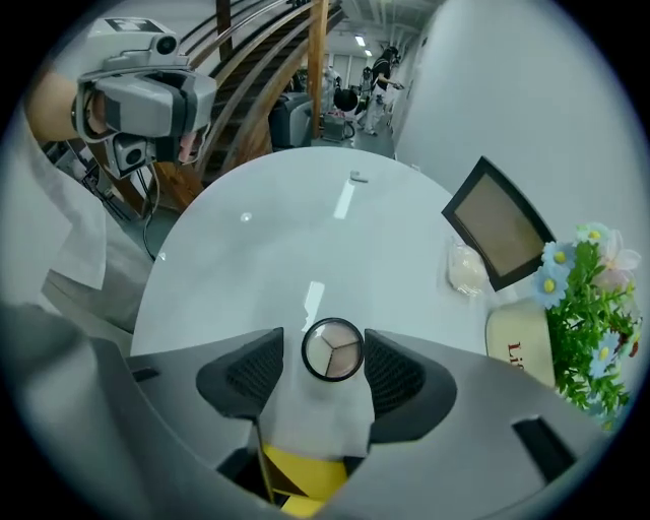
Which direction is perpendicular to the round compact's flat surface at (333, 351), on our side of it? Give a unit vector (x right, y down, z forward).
[0.04, -0.45, -0.89]
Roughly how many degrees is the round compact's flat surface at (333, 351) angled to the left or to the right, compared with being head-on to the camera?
right by 5°
